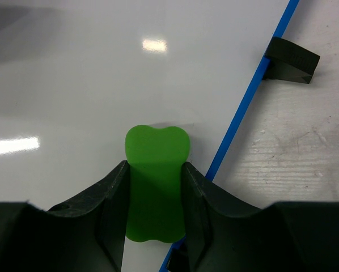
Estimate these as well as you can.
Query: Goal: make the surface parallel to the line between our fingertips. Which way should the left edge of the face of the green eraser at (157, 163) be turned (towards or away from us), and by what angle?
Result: Turn it 2° away from us.
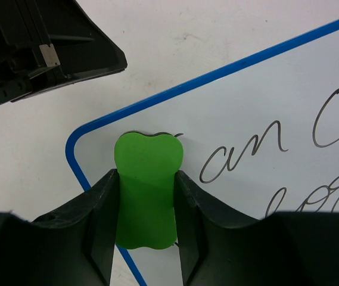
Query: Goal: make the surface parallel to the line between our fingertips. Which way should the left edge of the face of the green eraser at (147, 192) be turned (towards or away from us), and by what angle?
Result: Turn it 4° away from us.
